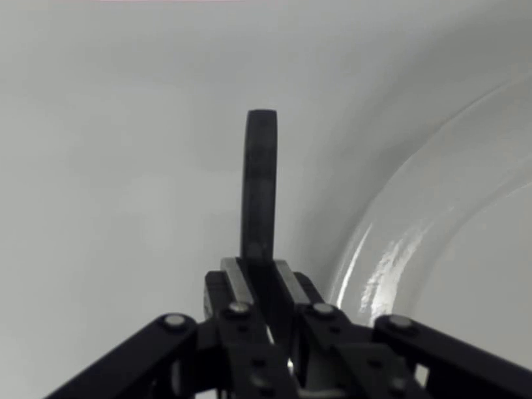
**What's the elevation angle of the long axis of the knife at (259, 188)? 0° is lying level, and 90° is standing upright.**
2 deg

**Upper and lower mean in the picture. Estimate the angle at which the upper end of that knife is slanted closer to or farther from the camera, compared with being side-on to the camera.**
Closer by 4 deg

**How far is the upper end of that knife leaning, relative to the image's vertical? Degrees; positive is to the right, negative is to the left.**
2

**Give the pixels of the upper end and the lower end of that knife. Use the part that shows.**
(262, 109) and (255, 265)

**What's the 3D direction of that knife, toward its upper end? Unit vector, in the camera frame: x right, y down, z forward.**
x=0.04, y=-1.00, z=-0.09

